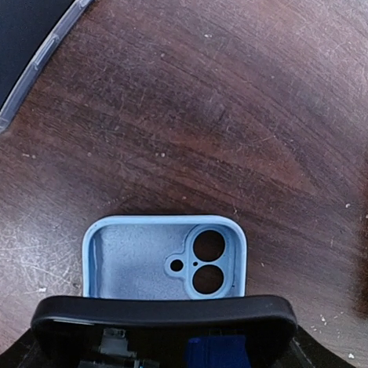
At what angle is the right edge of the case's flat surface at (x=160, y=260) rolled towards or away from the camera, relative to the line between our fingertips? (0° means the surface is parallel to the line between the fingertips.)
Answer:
5° away
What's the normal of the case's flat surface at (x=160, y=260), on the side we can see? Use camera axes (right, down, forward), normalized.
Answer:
x=0.16, y=0.00, z=-0.99
